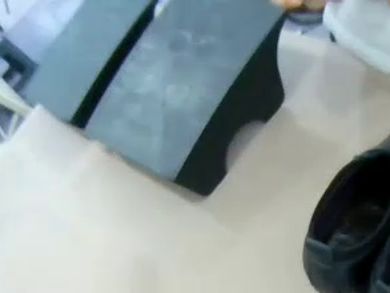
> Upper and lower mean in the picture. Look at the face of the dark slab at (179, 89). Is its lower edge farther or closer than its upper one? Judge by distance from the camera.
Closer
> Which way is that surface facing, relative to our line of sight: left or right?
Left
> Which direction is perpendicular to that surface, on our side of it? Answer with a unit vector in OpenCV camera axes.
x=-0.59, y=-0.39, z=-0.71
